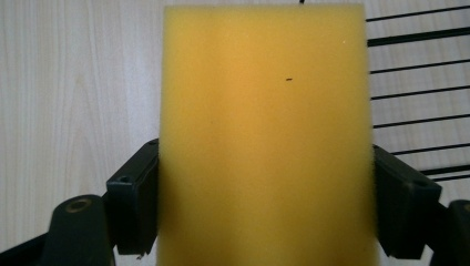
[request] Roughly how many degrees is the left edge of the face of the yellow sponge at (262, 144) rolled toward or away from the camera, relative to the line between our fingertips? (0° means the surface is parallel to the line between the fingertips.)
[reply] Away from the camera by 1 degree
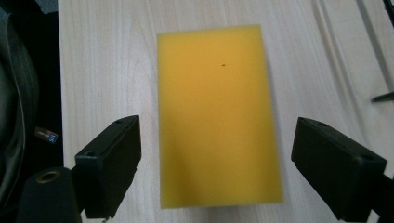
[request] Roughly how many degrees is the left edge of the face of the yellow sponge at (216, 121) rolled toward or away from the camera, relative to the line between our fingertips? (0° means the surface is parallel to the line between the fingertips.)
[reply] Away from the camera by 5 degrees
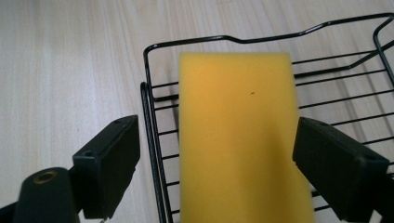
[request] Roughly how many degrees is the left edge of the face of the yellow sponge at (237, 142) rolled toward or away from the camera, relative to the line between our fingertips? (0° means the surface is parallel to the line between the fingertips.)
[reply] Toward the camera by 2 degrees
